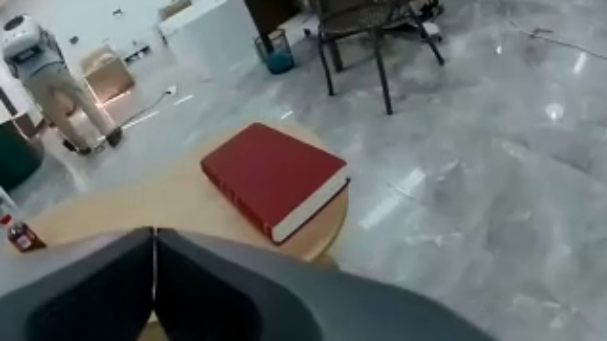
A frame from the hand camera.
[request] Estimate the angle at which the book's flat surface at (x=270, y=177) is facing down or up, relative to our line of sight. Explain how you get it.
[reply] Normal (right, down, forward): x=-0.25, y=-0.70, z=-0.67
Result: Up by 47 deg
